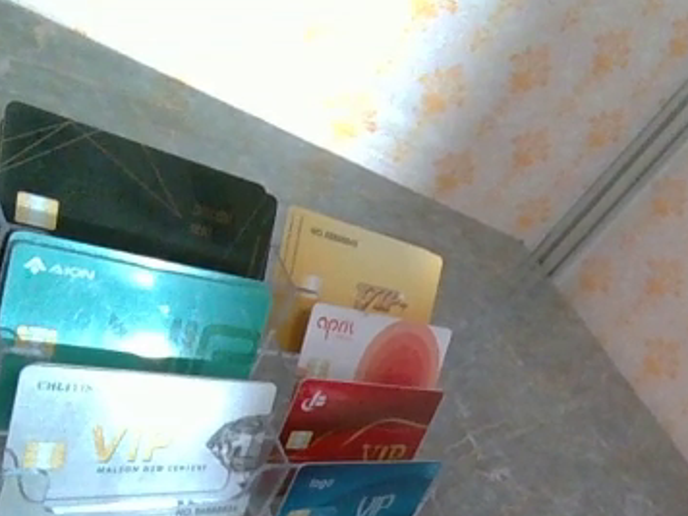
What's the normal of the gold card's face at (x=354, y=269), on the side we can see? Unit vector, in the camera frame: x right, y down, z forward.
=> (0.70, 0.01, -0.71)
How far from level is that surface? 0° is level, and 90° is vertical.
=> 48 deg.
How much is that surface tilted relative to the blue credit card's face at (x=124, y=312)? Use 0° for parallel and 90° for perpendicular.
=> 13 deg.
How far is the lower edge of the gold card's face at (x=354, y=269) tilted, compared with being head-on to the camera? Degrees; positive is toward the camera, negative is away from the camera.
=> -1
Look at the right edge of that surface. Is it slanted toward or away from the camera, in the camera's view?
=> Away.
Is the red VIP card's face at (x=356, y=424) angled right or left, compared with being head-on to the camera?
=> Right.
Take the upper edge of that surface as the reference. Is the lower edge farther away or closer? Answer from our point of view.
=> Farther away.
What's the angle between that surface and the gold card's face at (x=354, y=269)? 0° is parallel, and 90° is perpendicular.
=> 23 deg.
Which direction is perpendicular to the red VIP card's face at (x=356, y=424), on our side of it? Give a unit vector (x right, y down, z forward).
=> (0.59, 0.38, -0.71)
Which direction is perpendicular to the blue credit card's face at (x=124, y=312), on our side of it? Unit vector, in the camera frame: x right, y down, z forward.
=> (0.62, 0.21, -0.76)
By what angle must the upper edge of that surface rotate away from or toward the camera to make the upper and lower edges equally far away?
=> Turn it away from the camera by 16 deg.
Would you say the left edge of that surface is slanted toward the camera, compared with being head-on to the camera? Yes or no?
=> Yes.
